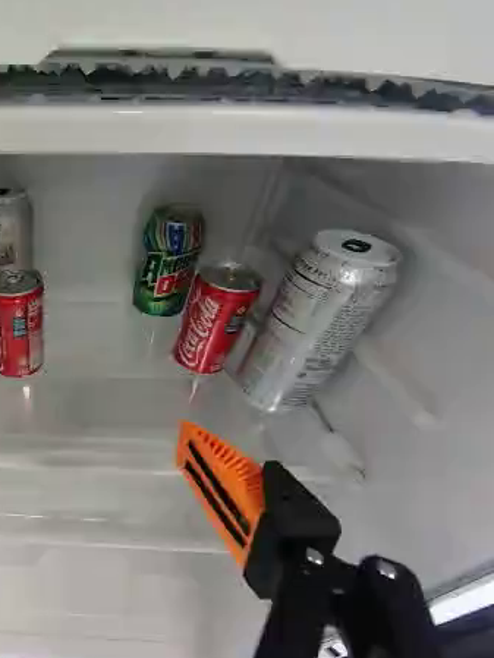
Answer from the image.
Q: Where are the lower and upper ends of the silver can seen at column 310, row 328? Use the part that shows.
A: column 259, row 407 and column 369, row 235
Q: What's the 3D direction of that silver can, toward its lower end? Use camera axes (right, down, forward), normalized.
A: [-0.35, 0.80, 0.49]
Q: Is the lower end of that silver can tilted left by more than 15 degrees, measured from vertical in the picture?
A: Yes
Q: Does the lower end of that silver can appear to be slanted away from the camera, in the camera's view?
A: Yes
